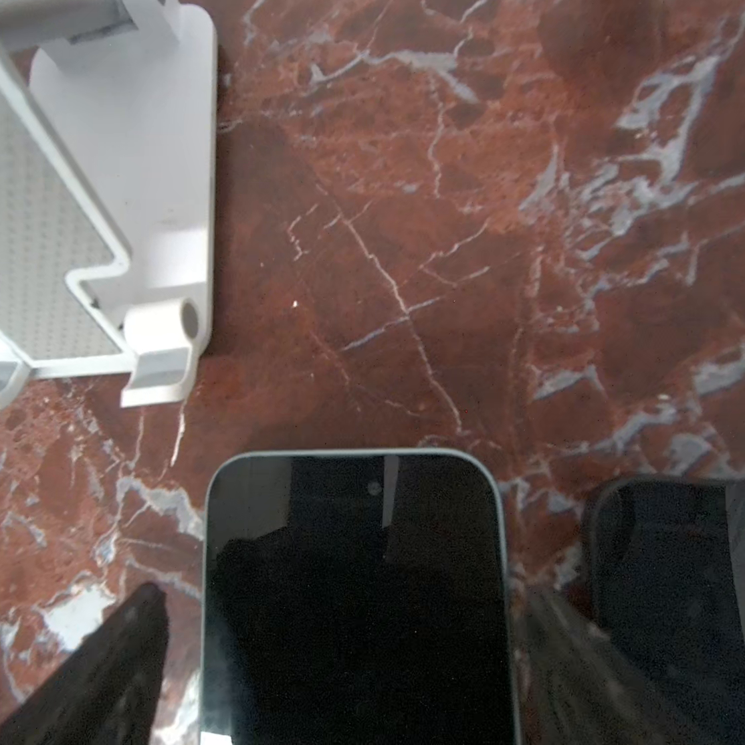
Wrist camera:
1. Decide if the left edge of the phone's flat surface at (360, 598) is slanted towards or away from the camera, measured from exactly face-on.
Away
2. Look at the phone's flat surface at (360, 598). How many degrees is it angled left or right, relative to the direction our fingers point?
Left by 14 degrees
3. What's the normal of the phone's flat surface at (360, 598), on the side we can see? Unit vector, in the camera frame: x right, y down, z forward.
x=-0.12, y=-0.10, z=-0.99
